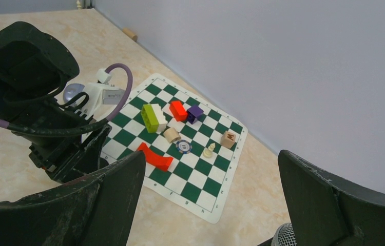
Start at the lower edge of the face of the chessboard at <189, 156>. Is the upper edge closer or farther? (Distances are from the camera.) Farther
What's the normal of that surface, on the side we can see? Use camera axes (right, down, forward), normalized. x=0.33, y=-0.64, z=-0.70
